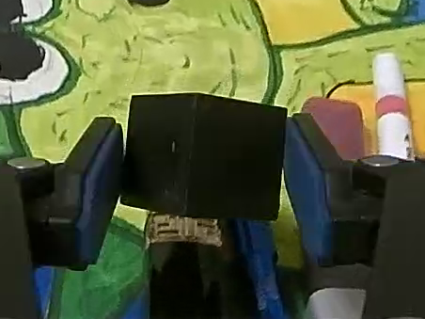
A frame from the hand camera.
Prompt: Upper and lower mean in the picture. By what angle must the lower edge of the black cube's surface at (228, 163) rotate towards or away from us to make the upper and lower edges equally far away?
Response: Turn it towards us by 3°.

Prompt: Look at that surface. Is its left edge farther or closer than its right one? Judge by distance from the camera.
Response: Closer.

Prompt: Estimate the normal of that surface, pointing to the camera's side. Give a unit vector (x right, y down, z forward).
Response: [0.42, 0.04, -0.91]

